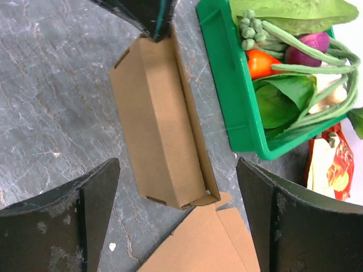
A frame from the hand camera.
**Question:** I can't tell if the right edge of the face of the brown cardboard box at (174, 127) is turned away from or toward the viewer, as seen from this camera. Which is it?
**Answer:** Away from the viewer

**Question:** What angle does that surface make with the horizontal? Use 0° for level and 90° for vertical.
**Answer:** 28 degrees

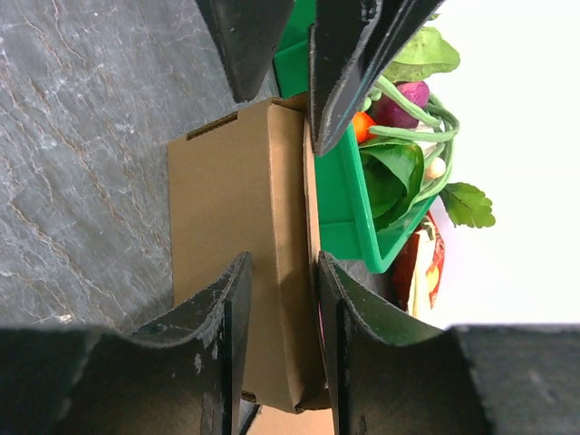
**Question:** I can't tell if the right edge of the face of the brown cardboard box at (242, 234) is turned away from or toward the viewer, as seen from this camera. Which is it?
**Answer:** Toward the viewer

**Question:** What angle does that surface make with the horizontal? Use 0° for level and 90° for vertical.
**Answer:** 83 degrees

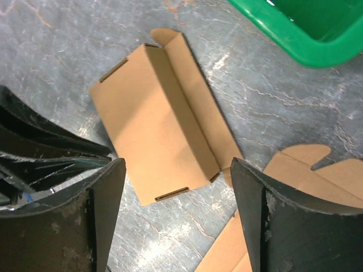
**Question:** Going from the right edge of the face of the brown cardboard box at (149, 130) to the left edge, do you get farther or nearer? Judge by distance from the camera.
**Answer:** Farther

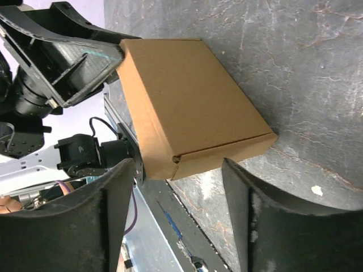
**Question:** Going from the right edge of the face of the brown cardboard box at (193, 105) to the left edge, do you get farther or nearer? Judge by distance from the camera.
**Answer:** Nearer

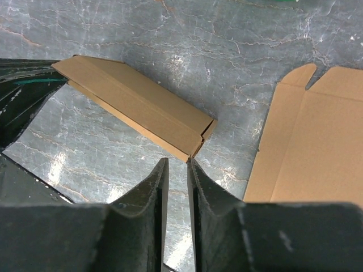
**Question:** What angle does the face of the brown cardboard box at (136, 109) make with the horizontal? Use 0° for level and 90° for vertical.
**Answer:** 65 degrees

